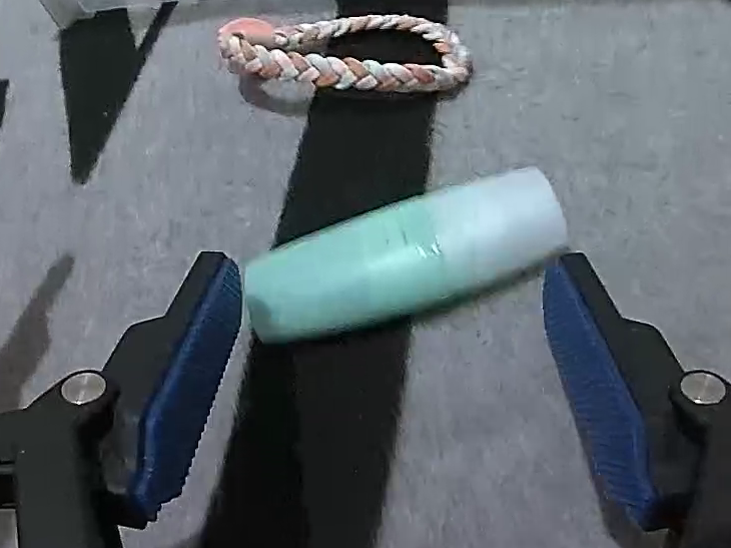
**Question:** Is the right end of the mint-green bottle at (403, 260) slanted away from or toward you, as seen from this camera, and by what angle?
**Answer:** Toward me by 3°

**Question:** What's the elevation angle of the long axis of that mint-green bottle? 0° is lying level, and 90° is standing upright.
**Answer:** 1°

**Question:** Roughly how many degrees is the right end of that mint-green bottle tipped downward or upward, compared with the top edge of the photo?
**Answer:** Upward by 18°

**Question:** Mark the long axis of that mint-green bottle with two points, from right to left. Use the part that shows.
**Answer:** (559, 204) and (244, 309)

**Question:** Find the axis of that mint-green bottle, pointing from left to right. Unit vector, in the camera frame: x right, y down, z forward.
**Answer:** x=0.94, y=-0.31, z=-0.12

